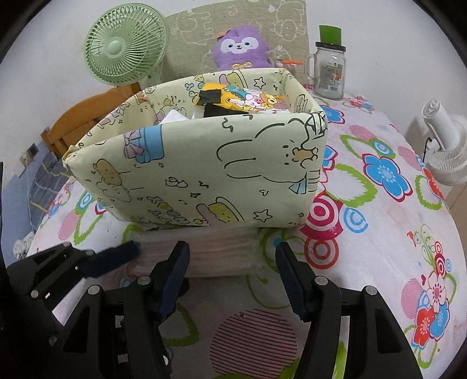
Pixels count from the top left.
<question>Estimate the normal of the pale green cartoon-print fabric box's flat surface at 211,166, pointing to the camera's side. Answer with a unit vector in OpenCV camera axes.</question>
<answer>x=-0.07, y=0.74, z=-0.67</answer>
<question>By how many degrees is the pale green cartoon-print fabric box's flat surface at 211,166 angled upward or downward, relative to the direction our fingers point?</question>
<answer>down by 36°</answer>
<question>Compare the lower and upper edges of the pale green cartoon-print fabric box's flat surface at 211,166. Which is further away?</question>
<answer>lower</answer>
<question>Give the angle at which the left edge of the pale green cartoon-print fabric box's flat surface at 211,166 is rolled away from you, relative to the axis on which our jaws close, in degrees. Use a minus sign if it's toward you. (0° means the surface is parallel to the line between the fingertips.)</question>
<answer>4</answer>
